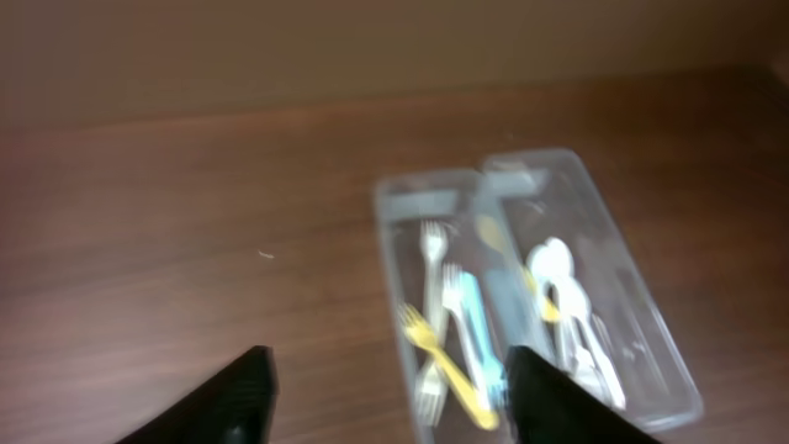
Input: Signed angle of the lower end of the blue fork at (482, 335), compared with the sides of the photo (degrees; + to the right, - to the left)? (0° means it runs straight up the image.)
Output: 15
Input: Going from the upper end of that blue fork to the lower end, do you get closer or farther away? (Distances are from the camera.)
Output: closer
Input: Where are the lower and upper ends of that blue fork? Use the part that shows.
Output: (501, 404) and (464, 271)
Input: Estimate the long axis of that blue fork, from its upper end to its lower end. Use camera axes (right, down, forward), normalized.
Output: x=0.17, y=0.87, z=-0.47
